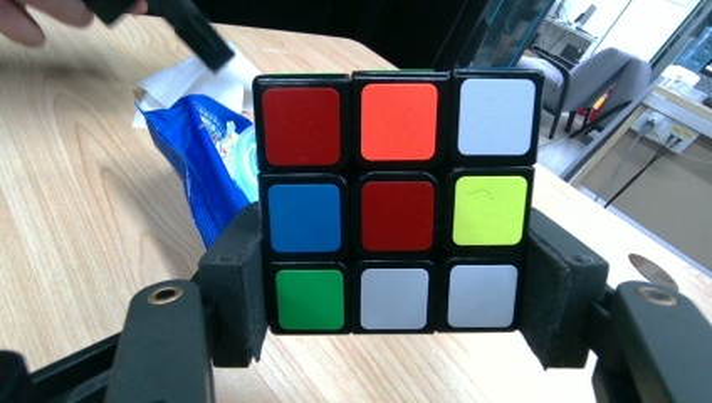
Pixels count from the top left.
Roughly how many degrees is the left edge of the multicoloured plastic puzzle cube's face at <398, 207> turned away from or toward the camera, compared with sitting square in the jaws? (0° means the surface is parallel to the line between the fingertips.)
1° away from the camera
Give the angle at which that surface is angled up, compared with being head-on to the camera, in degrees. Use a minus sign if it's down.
-13
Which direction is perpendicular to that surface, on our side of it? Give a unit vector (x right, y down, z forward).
(-0.01, 0.21, -0.98)
